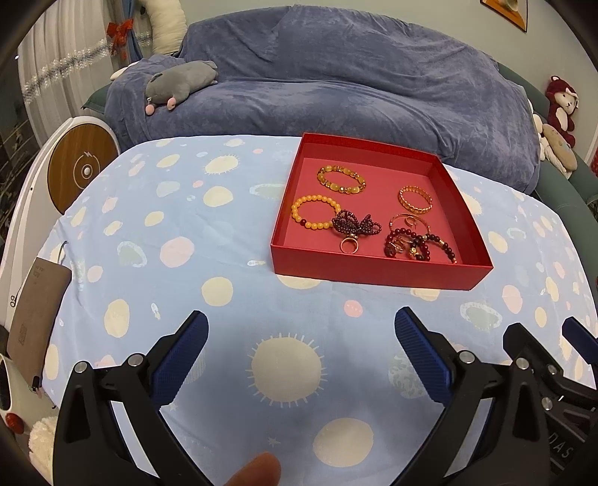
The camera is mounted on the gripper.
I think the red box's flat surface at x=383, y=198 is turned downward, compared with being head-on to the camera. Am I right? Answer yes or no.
no
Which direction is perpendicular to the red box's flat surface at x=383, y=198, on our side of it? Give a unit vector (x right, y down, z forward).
x=0.01, y=-0.63, z=-0.78
